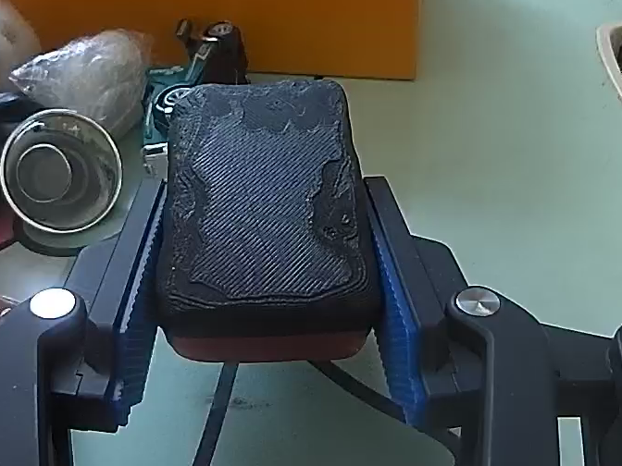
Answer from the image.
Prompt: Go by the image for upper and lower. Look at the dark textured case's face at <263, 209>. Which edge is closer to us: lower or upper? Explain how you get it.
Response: Normal (right, down, forward): [0.01, -0.55, -0.84]
Result: lower

